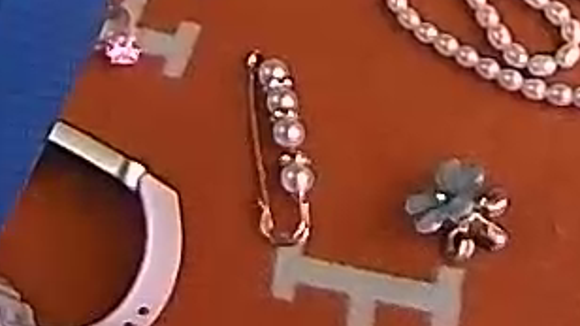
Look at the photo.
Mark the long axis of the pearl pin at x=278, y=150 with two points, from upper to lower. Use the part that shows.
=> x=267, y=51 and x=292, y=248
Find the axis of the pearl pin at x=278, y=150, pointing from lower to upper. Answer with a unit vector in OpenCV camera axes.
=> [-0.10, -0.94, 0.31]
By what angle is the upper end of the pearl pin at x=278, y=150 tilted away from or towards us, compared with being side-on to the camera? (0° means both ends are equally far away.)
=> 19° away
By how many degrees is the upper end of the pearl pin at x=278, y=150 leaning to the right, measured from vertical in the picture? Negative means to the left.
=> -7
